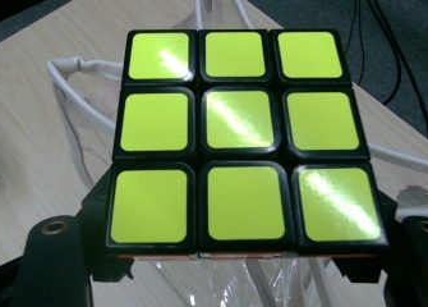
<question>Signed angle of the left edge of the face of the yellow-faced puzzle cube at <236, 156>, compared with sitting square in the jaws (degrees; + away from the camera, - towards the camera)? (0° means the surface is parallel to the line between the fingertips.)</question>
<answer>1</answer>
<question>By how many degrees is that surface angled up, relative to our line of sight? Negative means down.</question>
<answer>22</answer>
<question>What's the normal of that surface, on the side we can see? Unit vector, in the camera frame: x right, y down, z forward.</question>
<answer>(0.04, -0.39, -0.92)</answer>
